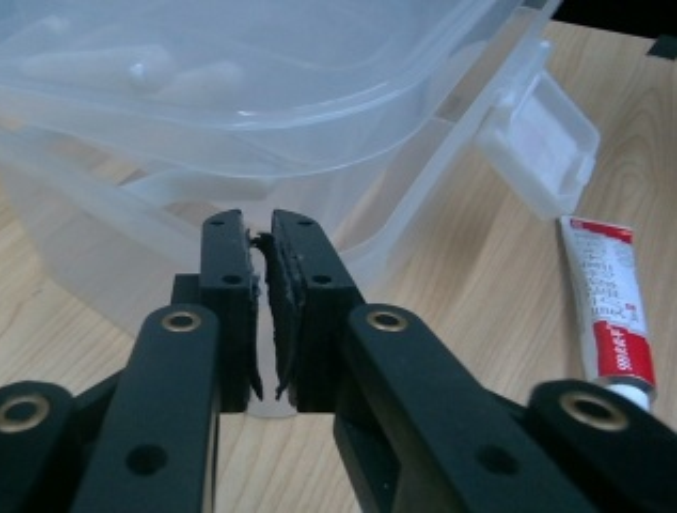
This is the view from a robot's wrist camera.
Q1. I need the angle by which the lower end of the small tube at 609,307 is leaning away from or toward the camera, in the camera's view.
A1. toward by 49 deg

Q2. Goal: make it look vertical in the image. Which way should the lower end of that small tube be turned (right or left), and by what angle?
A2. turn it left by 7 deg

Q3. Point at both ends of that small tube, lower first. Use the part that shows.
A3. 622,408 and 597,211

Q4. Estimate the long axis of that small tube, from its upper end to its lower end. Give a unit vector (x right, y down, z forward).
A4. (-0.29, 0.61, -0.74)

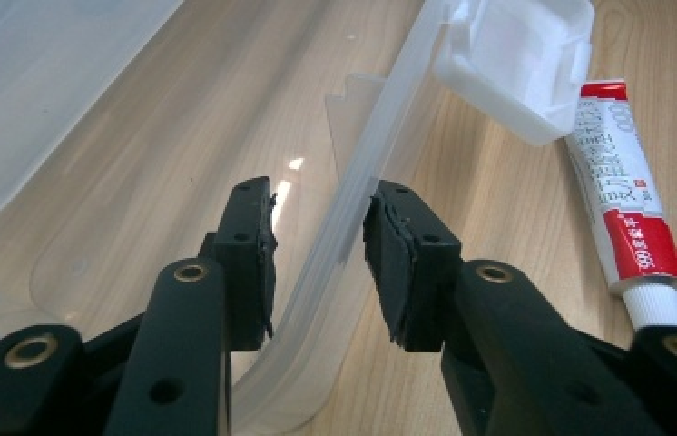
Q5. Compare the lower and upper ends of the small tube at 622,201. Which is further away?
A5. upper

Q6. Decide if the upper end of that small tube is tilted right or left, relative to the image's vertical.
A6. left

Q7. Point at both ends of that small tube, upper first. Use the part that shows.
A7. 591,82 and 656,329

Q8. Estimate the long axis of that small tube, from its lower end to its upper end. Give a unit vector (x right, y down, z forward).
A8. (0.16, -0.83, 0.54)

